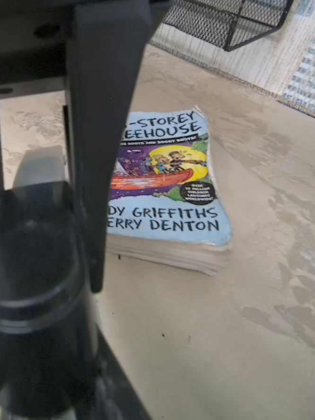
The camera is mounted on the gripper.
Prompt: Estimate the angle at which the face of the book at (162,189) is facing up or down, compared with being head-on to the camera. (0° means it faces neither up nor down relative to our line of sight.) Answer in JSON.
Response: {"direction": "up", "degrees": 48}

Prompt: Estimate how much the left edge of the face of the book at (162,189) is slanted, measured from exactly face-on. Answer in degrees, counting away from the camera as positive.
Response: -7

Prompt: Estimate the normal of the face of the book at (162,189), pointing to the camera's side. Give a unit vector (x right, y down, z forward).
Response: [0.08, -0.71, -0.70]

